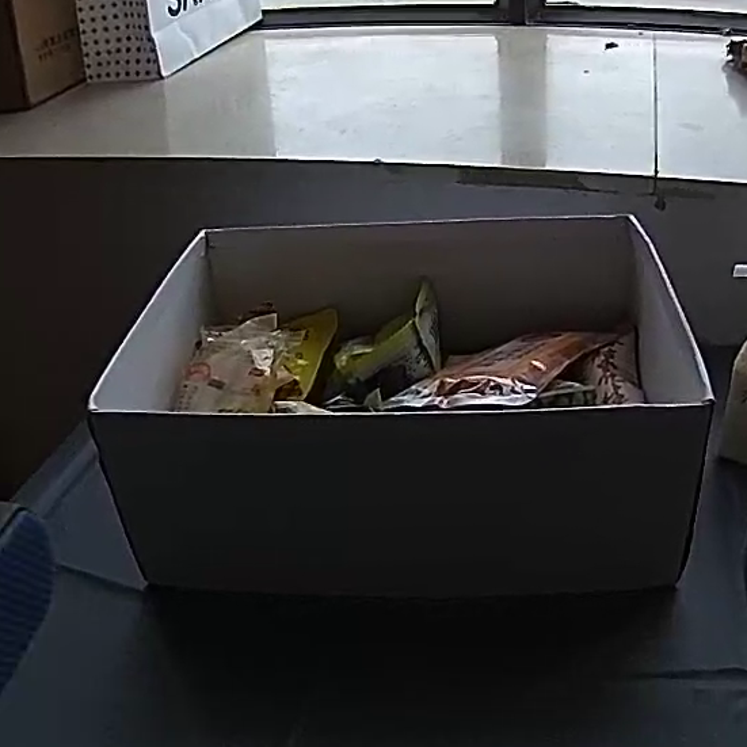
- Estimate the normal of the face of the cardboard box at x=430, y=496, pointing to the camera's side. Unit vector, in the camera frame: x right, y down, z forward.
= x=-0.09, y=0.55, z=-0.83
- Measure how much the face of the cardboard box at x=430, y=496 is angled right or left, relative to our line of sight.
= 3° left.
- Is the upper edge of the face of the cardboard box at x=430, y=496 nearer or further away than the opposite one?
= Nearer.
